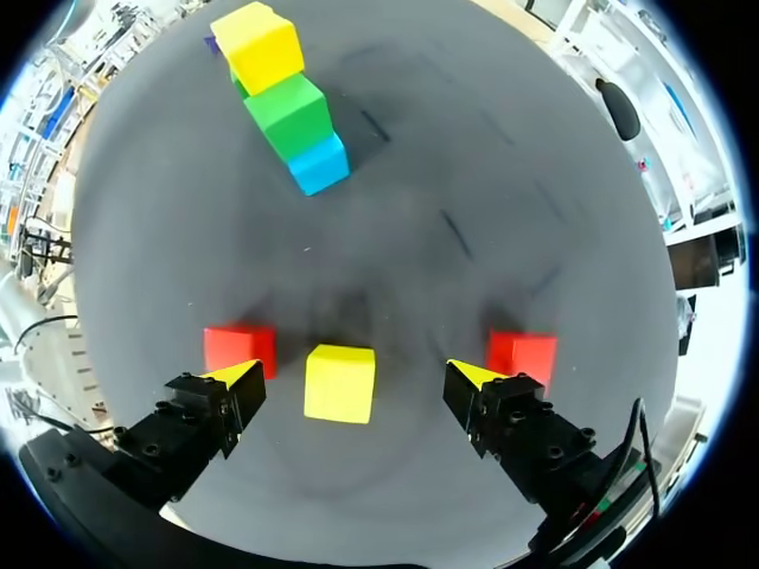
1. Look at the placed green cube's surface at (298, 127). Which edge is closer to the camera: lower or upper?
upper
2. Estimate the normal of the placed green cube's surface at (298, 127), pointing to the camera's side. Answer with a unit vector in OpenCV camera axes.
(0.51, 0.84, -0.15)
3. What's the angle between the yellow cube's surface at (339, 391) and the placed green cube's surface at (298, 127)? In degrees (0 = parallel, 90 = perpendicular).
84°
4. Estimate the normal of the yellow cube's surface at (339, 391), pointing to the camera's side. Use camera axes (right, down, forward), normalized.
(0.02, -0.05, -1.00)
